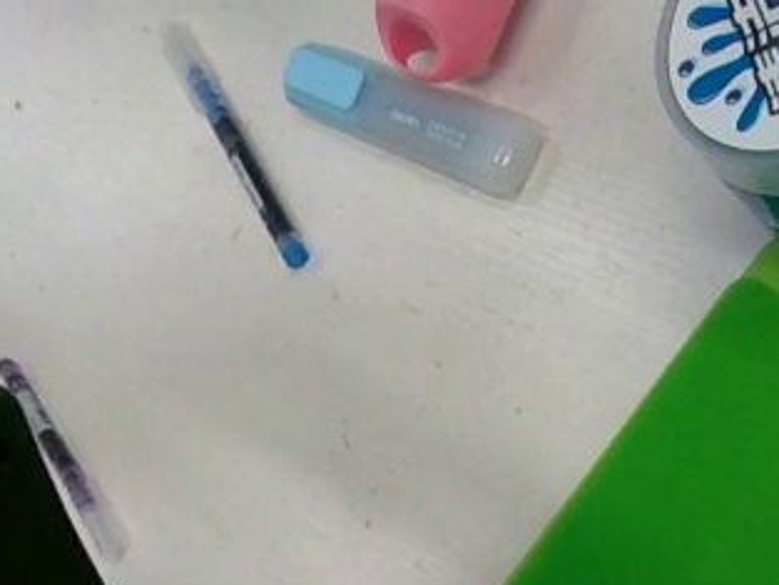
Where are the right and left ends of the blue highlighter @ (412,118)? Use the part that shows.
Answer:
(533,169) and (287,66)
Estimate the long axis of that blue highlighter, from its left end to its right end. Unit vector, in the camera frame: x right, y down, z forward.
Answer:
[0.72, 0.37, -0.58]
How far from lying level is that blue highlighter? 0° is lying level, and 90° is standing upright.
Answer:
6 deg
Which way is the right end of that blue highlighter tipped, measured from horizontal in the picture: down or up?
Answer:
down
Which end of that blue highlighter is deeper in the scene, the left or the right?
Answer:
left
